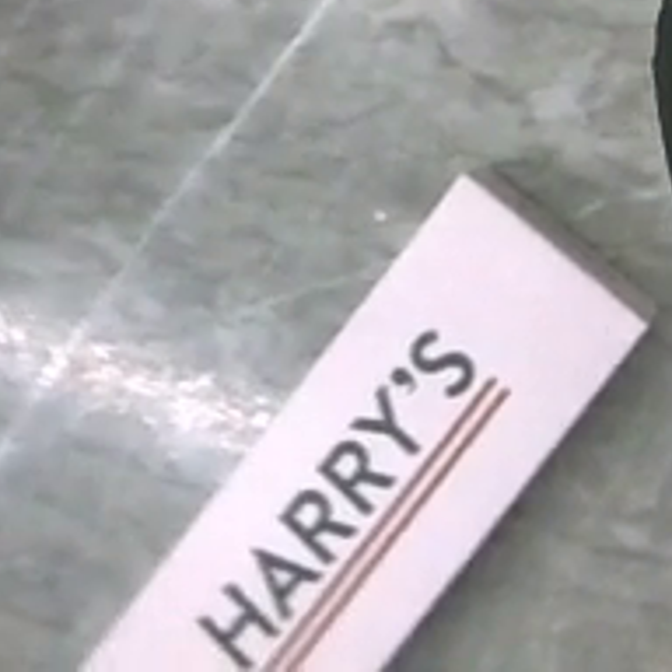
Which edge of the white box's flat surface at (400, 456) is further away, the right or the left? The left edge
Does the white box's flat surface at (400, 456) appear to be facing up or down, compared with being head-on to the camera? Down
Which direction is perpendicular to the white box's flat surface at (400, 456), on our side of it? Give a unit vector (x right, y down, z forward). x=-0.27, y=0.13, z=-0.95
